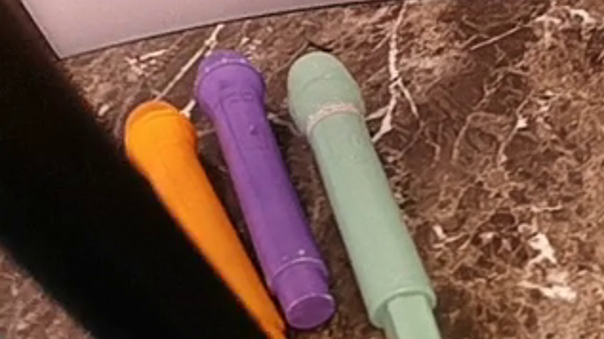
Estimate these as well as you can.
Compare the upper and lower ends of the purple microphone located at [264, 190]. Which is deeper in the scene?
upper
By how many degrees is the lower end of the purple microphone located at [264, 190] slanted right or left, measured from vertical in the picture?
20° right
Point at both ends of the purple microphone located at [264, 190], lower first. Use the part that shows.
[315, 327] and [216, 52]
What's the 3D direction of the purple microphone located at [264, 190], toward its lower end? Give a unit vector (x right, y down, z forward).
(0.27, 0.63, -0.73)
